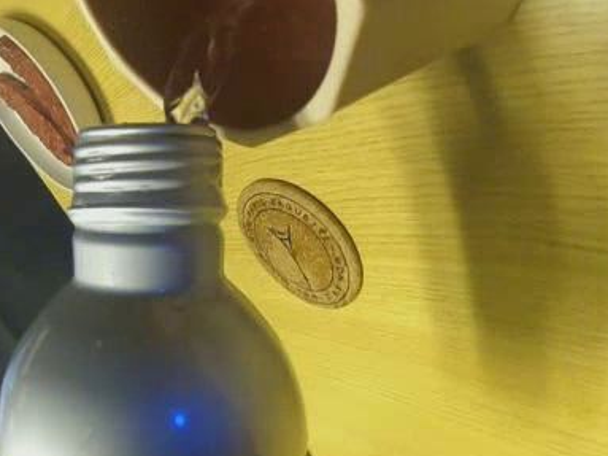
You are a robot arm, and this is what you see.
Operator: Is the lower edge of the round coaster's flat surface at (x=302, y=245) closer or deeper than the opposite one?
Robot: deeper
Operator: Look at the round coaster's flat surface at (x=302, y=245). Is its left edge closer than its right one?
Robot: no
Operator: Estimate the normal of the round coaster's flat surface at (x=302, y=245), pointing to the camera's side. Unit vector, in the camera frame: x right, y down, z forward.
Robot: (-0.63, 0.46, -0.63)
